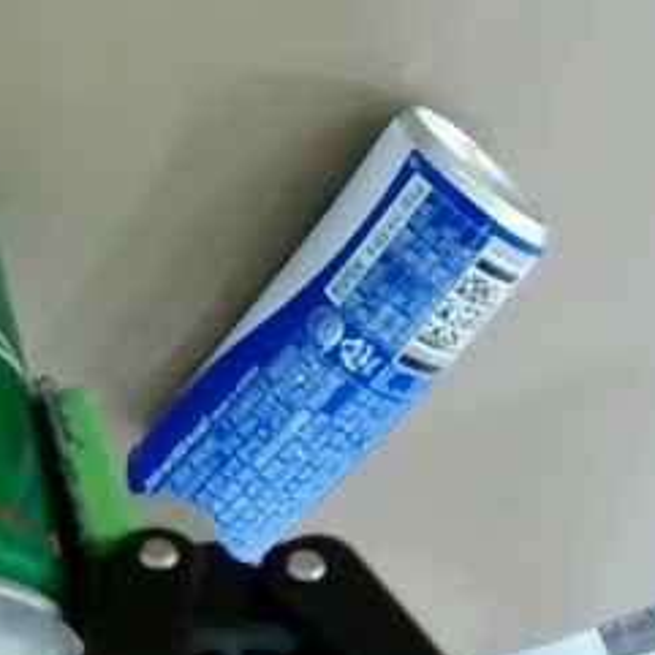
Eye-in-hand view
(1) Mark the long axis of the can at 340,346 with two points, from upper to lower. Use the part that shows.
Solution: 492,154 and 175,525
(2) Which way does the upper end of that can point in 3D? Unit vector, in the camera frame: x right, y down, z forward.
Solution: [0.60, -0.70, -0.38]
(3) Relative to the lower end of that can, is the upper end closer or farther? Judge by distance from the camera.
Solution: closer
